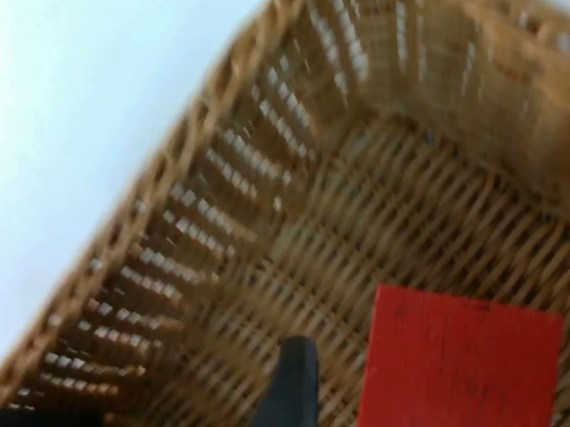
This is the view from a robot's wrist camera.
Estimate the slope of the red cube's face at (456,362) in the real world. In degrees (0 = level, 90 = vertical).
3°

